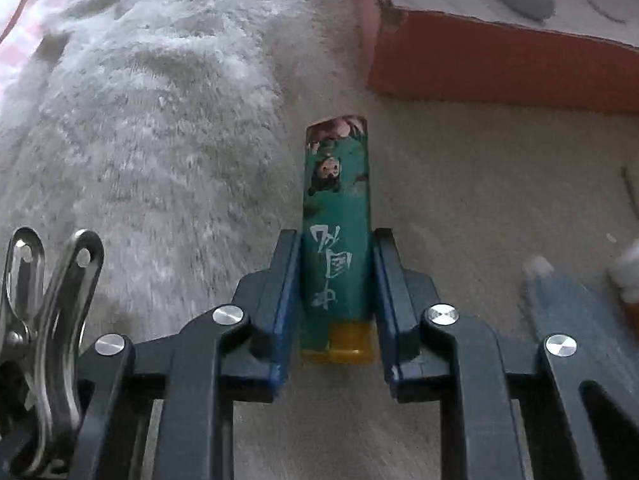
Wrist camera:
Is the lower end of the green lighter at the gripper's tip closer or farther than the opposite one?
Closer
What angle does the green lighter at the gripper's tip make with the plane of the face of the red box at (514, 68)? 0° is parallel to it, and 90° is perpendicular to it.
87°
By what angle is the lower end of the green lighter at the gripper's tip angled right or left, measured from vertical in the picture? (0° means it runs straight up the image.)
0°
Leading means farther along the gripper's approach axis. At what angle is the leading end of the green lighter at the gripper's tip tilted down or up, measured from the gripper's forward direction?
47° up
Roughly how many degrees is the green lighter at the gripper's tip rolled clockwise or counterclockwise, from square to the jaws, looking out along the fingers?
1° clockwise
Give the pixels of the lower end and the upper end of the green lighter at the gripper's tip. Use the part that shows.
(336, 363) and (338, 114)
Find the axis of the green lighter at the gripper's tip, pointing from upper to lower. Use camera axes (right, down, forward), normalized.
(-0.02, 0.97, -0.23)
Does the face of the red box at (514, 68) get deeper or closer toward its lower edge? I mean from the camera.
Deeper
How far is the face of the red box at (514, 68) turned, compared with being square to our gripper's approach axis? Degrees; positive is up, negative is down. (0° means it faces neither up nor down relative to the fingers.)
-44
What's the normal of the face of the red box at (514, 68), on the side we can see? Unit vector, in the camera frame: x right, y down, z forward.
(-0.03, 0.96, -0.29)
